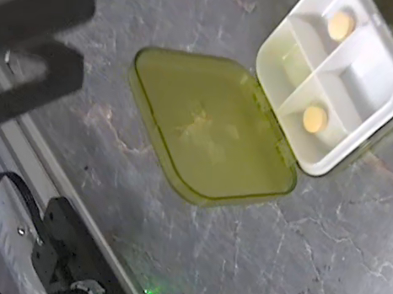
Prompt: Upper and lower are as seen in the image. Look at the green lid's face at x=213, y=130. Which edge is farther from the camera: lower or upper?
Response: upper

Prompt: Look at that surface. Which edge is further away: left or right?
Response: right

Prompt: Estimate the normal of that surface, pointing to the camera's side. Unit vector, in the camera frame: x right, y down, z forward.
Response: x=0.51, y=-0.53, z=-0.67

